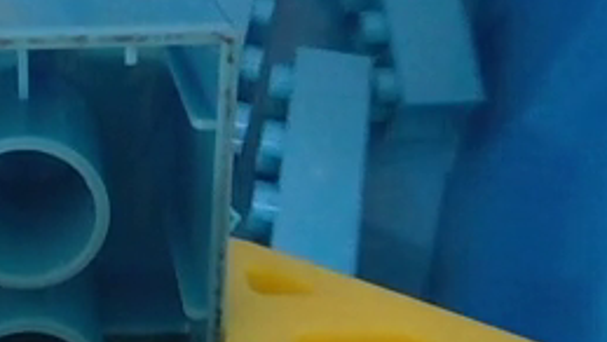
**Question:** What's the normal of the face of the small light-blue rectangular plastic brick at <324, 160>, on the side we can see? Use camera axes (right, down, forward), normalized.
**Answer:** (0.14, -0.23, -0.96)

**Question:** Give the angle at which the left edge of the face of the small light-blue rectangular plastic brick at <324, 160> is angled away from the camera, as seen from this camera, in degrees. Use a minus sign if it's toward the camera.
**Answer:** -10

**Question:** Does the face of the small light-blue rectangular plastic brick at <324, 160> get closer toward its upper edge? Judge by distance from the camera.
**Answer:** No

